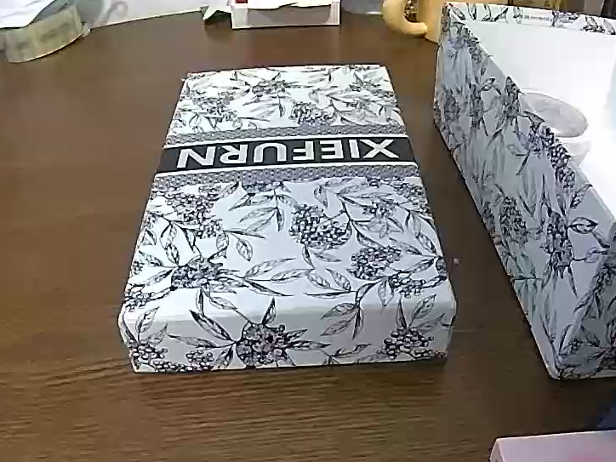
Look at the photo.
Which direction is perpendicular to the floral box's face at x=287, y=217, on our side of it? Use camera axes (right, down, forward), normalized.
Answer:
(-0.02, -0.79, -0.62)
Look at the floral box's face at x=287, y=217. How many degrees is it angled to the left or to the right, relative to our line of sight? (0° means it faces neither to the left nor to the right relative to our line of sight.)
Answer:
Left by 5°
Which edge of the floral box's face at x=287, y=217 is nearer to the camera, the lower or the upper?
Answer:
Lower
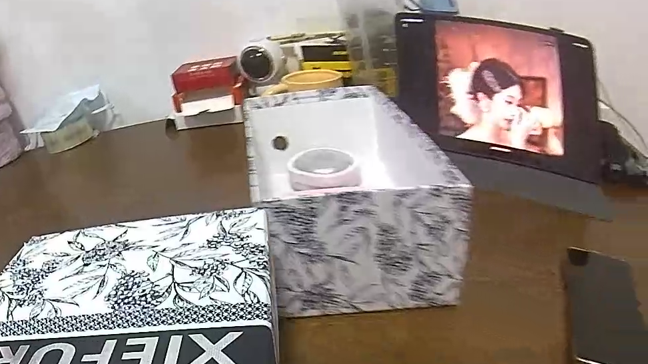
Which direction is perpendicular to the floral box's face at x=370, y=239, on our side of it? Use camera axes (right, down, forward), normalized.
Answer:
(0.12, 0.41, -0.91)
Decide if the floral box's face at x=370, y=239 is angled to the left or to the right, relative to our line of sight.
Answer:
Right
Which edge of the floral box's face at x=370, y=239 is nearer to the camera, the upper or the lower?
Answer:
Upper
